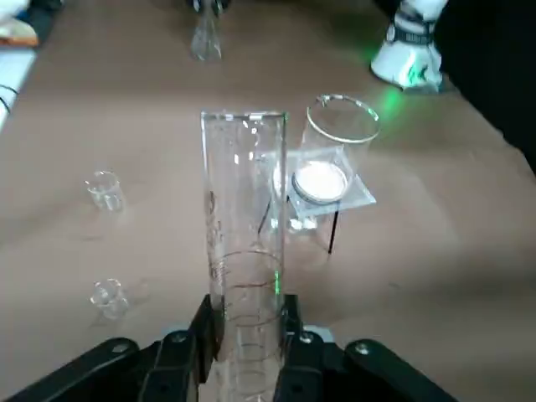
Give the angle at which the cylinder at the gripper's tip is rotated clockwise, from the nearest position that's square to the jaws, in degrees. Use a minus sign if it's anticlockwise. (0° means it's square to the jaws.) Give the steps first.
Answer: Ends: lower <253, 401>; upper <238, 112>
Axis, upper to lower (right, down, forward): [0.03, 0.97, 0.24]
Fingers: [0.02, -0.11, 0.99]
Result: -1
